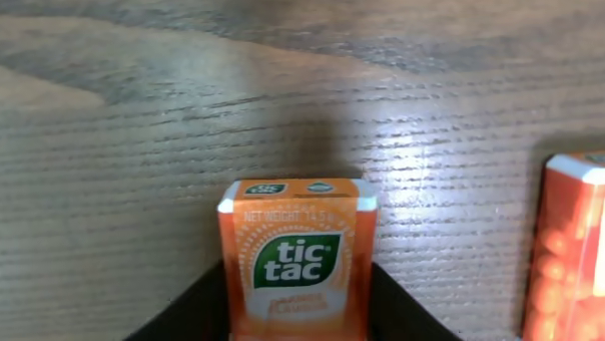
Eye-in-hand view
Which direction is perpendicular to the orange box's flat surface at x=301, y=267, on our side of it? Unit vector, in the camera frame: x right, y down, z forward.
x=0.04, y=0.22, z=-0.98
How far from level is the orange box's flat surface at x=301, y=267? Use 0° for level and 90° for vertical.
4 degrees
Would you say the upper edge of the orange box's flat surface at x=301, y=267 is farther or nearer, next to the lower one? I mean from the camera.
Nearer
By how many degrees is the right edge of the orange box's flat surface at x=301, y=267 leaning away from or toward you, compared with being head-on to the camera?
Away by 2 degrees
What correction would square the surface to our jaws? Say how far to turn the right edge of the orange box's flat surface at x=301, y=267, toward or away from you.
Turn it toward me by 4 degrees
